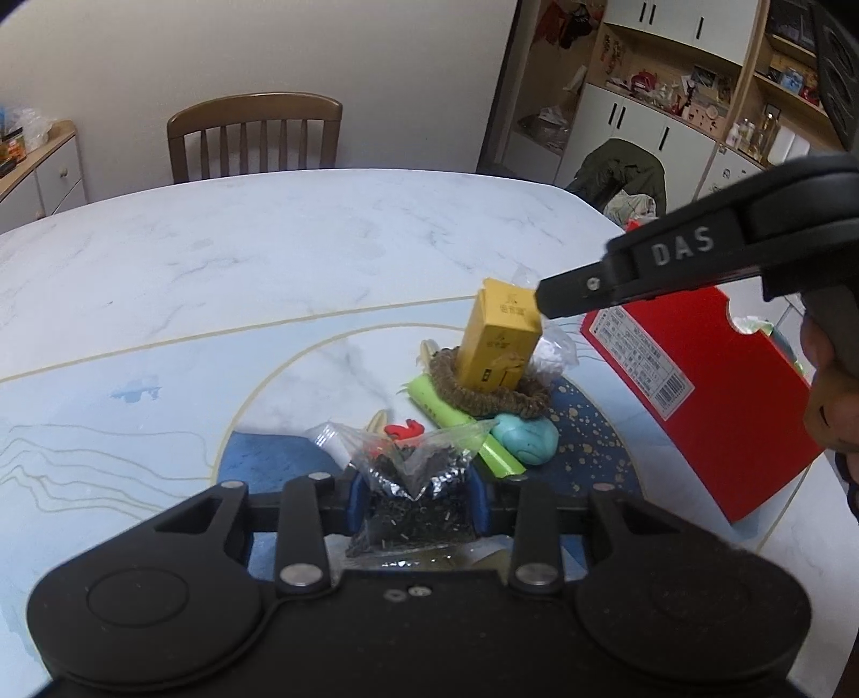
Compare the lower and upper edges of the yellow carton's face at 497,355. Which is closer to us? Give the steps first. Normal (right, down, forward): (0.02, 0.63, -0.78)
Result: The upper edge
